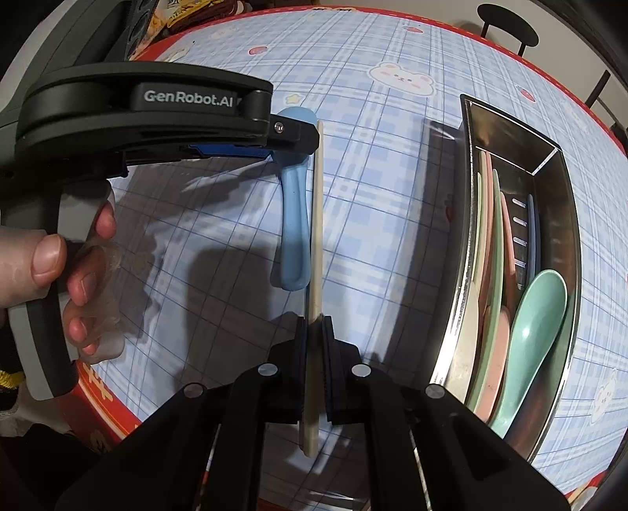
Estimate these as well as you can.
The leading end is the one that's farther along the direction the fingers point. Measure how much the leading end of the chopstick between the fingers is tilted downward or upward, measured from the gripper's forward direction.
59 degrees upward
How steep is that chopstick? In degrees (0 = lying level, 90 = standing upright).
3 degrees
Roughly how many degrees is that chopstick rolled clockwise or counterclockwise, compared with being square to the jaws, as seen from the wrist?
1 degree clockwise
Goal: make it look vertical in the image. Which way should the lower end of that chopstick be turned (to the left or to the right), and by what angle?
turn it 1 degree to the right
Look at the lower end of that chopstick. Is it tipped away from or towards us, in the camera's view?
towards us
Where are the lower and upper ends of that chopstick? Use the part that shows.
(311, 457) and (318, 120)
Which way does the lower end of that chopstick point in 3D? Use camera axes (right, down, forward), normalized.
[-0.02, 0.95, -0.31]
